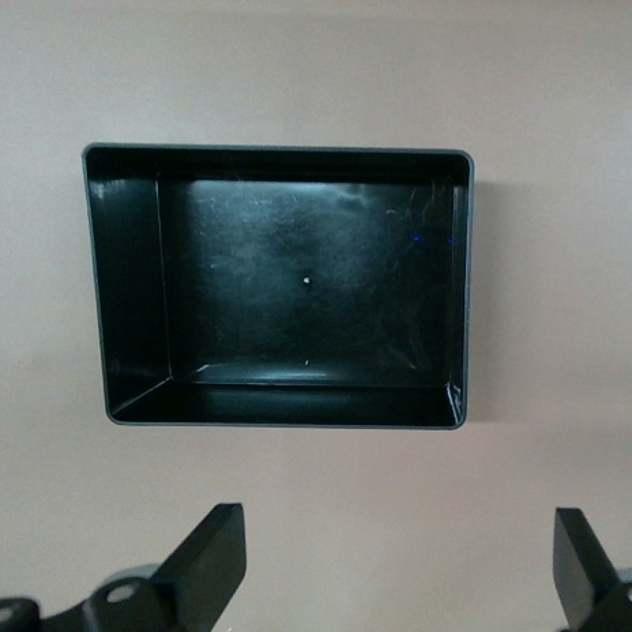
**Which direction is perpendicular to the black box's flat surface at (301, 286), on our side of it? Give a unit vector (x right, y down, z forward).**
x=-0.22, y=0.14, z=-0.96

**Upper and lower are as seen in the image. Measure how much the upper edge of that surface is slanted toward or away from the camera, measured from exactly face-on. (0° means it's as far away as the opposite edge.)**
Toward by 5°

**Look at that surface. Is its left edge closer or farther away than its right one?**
Farther away

